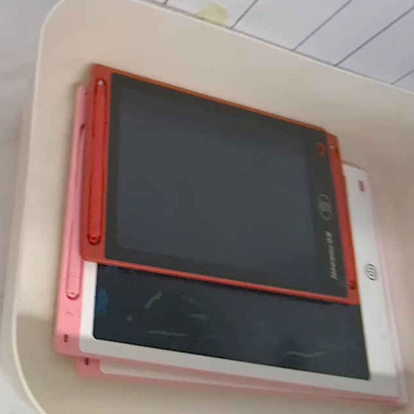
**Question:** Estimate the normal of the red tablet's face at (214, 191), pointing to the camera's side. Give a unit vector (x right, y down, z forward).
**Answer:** x=0.59, y=-0.31, z=-0.74

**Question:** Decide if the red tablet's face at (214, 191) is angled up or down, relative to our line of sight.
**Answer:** up

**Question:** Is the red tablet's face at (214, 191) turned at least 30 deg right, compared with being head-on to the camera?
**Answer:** yep

